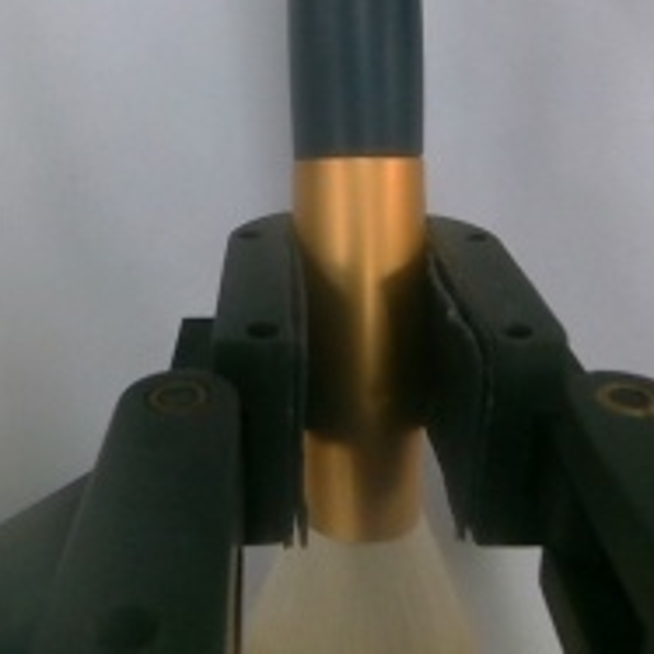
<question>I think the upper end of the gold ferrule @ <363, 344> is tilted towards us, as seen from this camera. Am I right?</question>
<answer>Yes.</answer>
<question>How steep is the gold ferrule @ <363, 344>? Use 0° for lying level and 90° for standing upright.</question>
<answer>14 degrees.</answer>
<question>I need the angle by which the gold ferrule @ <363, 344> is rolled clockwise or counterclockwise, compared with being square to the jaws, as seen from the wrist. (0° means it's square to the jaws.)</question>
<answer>CCW by 3 degrees.</answer>
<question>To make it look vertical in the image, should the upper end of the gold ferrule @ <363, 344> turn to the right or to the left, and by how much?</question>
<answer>Turn it right by 2 degrees.</answer>
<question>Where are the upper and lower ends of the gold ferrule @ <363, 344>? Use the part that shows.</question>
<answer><358, 160> and <369, 540></answer>
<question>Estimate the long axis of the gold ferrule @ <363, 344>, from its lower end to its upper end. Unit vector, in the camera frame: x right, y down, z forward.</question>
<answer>(-0.03, -0.96, -0.29)</answer>
